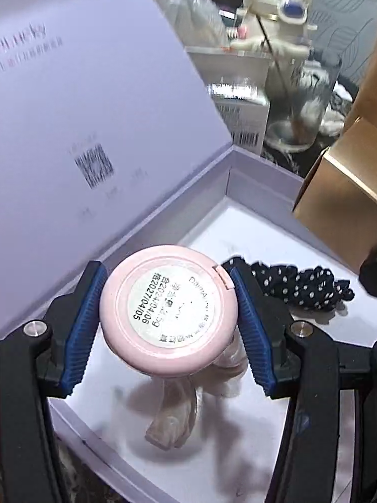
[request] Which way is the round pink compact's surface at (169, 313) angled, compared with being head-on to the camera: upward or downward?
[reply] up
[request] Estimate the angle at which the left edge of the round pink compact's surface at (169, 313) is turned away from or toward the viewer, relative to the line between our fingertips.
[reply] 1 deg away
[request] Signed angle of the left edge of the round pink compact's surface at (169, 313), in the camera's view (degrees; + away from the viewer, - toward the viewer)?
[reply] -1
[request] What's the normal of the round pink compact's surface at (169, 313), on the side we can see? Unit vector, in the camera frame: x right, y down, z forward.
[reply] (0.07, -0.43, -0.90)
